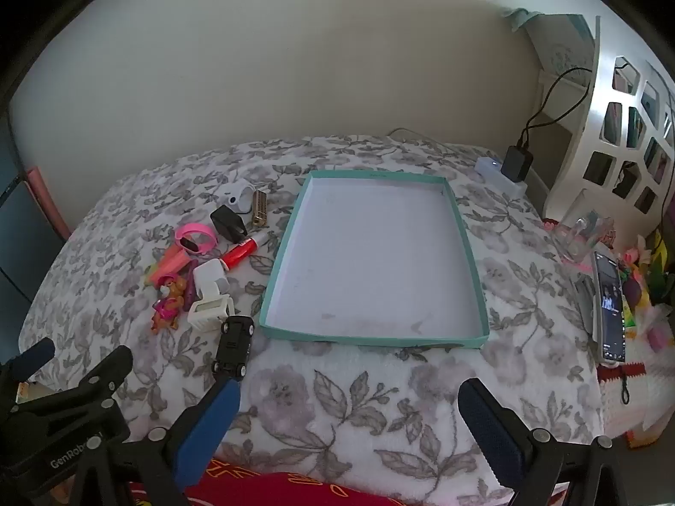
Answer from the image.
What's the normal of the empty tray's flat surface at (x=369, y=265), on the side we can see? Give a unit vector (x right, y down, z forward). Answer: [-0.07, -0.68, -0.73]
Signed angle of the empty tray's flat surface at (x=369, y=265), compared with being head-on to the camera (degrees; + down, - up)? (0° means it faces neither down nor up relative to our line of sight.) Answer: -40
